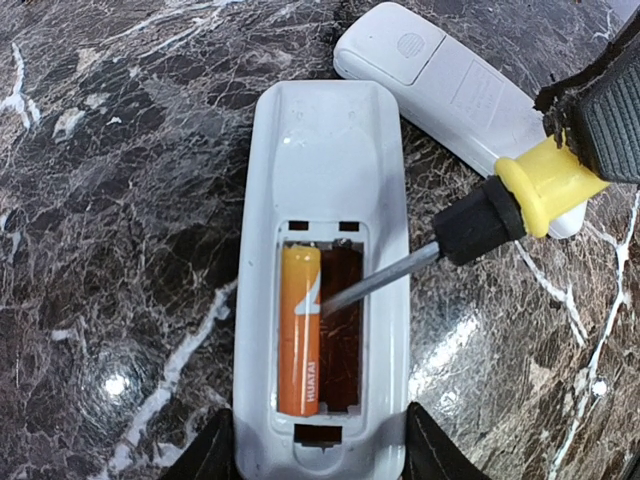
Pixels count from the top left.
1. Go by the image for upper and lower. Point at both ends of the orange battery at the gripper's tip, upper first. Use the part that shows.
(301, 245) and (297, 416)
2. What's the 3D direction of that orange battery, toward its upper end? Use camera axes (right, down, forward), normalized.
[0.02, -0.98, 0.19]
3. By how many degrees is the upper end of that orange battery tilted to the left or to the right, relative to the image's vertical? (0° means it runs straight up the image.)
Right by 1 deg.
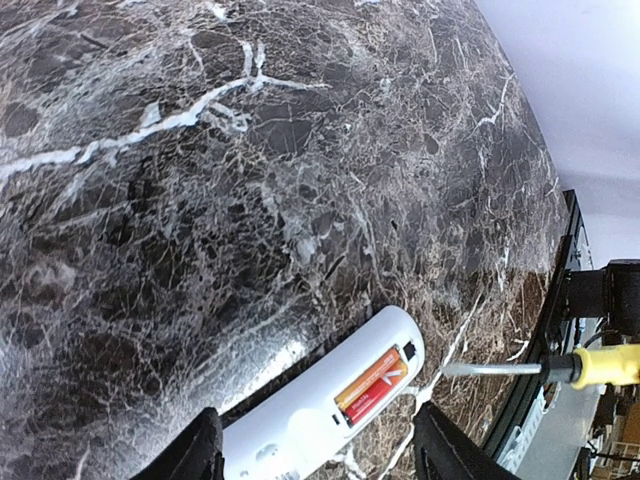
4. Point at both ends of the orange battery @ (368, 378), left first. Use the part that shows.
(337, 405) and (398, 351)
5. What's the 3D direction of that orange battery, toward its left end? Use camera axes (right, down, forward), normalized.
[-0.74, 0.43, -0.52]
